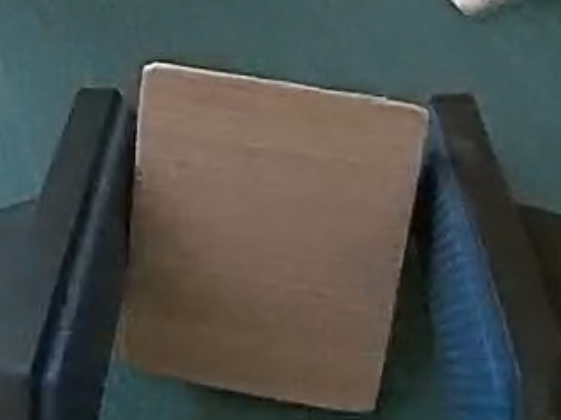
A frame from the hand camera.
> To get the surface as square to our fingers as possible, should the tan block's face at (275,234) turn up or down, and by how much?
Turn it down by 11 degrees.
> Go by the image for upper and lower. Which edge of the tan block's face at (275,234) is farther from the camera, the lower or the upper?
The lower edge.
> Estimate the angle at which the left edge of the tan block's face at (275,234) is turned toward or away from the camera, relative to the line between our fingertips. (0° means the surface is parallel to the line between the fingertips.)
Away from the camera by 5 degrees.
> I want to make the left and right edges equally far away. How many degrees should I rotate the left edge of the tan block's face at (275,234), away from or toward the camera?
Turn it toward the camera by 5 degrees.
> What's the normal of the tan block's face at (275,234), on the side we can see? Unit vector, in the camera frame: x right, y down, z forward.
[-0.08, 0.40, -0.91]
